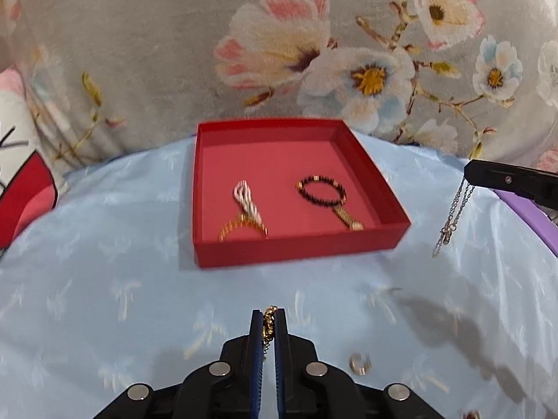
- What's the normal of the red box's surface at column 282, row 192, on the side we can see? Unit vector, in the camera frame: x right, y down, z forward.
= [0.09, -0.69, -0.72]
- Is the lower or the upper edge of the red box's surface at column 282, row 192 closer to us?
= The lower edge
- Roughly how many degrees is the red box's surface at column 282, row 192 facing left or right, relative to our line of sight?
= Right by 8°
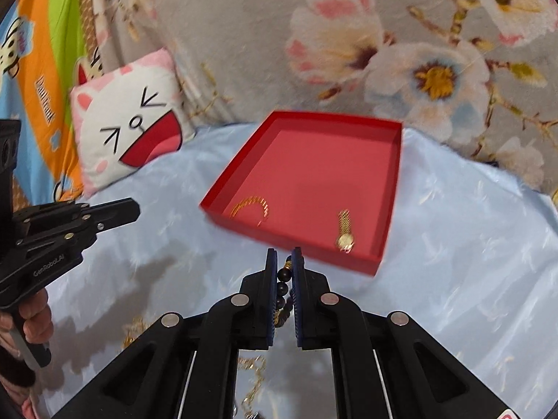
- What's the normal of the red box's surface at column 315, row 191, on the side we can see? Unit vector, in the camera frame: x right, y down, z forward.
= [-0.24, -0.57, -0.78]
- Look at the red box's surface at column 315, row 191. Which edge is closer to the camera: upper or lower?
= The lower edge
